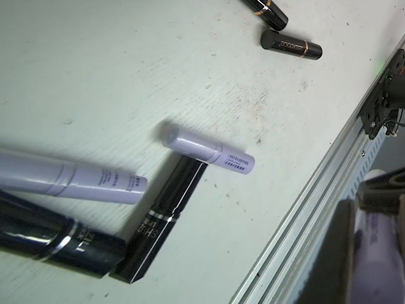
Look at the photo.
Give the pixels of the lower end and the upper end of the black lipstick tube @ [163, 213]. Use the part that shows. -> [124, 282] and [194, 158]
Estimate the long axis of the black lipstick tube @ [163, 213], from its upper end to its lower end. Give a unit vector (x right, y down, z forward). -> (-0.42, 0.90, -0.06)
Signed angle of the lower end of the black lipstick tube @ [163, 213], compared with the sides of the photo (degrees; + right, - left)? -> -30
